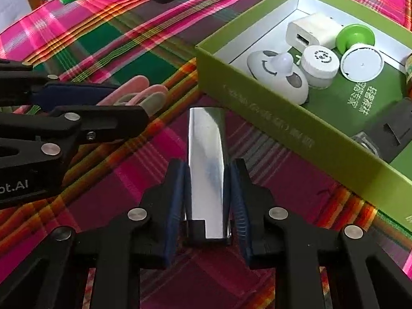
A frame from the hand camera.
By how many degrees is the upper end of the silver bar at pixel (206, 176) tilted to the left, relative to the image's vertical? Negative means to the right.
1
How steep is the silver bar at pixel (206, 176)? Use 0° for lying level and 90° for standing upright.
1 deg
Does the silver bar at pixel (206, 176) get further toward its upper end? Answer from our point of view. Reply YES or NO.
YES
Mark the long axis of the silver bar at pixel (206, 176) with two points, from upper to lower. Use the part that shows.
(205, 107) and (208, 244)
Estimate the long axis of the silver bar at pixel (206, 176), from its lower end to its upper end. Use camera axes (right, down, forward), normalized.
[-0.02, -0.90, 0.44]
